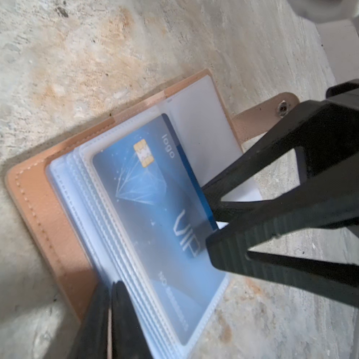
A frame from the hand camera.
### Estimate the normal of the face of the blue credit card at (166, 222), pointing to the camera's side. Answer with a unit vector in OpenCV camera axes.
[0.75, -0.16, -0.64]

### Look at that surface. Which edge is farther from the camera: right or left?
right

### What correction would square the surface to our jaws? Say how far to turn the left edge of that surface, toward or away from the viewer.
turn it away from the viewer by 32°

